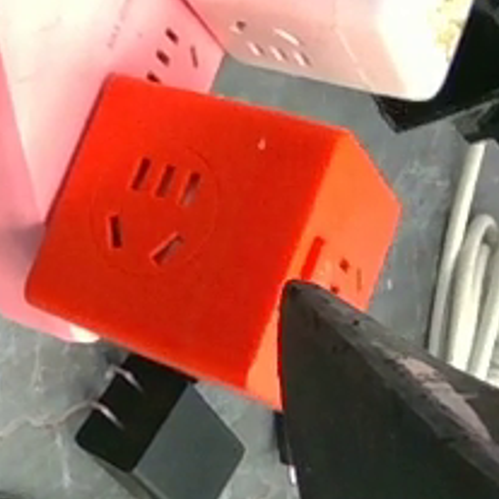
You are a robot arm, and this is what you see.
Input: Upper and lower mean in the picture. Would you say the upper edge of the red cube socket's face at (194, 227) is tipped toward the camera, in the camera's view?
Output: no
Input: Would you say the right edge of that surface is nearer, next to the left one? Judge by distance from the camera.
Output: yes
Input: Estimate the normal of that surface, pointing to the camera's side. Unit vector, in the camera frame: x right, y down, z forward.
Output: x=-0.31, y=-0.26, z=-0.92
